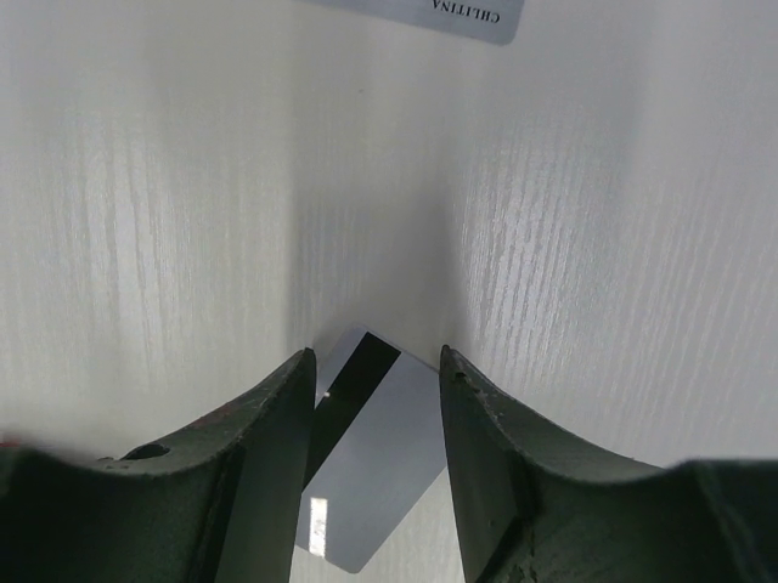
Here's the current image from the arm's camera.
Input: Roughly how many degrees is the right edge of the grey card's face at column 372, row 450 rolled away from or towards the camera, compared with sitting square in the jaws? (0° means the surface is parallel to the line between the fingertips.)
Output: 2 degrees towards
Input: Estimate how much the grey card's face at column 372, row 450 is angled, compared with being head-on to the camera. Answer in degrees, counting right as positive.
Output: -4
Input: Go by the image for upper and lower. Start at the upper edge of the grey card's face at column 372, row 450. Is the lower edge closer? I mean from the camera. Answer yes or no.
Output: No
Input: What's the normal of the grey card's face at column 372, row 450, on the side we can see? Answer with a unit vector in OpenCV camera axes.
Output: [-0.02, 0.27, -0.96]
